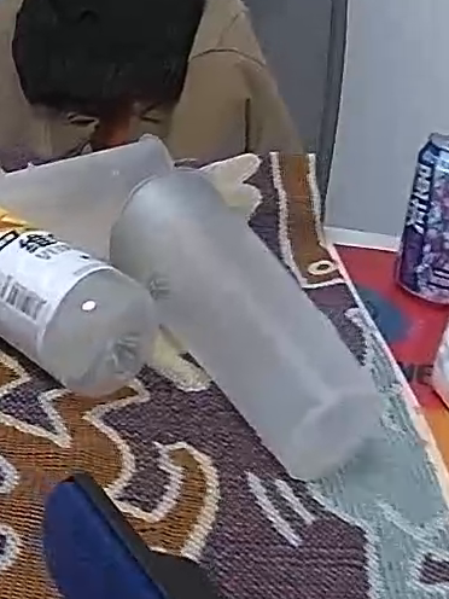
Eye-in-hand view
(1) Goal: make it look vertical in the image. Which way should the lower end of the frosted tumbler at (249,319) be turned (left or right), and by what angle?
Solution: turn it 38 degrees left
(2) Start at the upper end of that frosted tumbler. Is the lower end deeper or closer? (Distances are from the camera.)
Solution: closer
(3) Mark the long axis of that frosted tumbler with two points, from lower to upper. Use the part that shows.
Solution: (349,457) and (137,189)
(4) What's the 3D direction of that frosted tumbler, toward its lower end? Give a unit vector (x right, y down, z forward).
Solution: (0.53, 0.61, -0.59)
